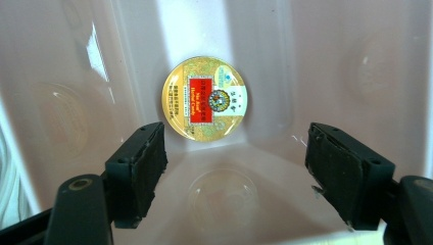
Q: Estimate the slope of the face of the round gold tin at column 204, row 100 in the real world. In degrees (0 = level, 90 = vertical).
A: 1 degree
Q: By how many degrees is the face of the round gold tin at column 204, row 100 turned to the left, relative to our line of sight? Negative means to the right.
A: 0
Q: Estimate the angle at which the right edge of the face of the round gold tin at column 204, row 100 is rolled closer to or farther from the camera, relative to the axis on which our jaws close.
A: 3 degrees farther from the camera
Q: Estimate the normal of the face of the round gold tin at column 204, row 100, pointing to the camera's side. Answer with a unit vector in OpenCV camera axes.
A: (0.05, 0.20, -0.98)
